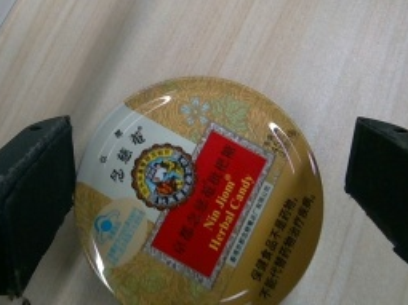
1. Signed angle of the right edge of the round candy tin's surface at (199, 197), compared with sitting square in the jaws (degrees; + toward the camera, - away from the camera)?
-2
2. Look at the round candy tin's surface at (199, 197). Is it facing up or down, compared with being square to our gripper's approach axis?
Up
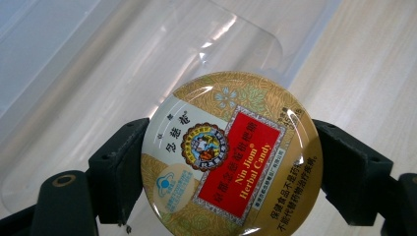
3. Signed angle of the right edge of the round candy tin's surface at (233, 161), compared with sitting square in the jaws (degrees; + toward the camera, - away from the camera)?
1
